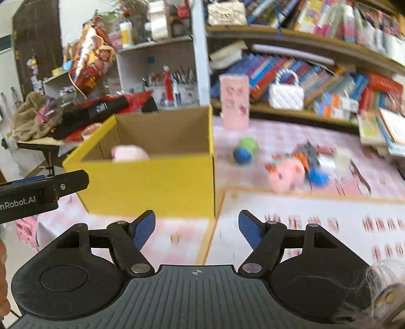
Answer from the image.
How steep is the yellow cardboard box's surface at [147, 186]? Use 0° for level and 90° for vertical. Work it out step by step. Normal (right, down, forward): (-0.03, 0.58, -0.81)
Up: (-0.06, -0.82, -0.57)
Result: 89°
